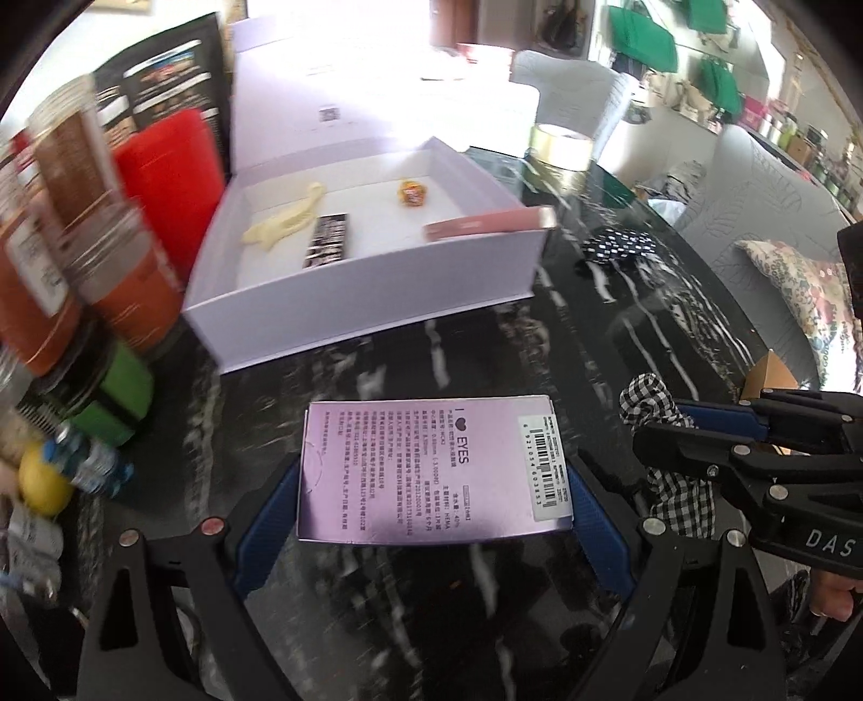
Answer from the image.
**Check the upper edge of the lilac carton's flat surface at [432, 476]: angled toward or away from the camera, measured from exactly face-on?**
away

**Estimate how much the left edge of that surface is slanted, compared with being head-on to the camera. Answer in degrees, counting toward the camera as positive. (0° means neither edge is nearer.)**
1

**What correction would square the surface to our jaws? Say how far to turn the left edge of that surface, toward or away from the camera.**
turn it toward the camera by 1°

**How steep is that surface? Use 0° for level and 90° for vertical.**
3°

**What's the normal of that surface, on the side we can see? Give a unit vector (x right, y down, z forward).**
x=0.01, y=-0.56, z=-0.83

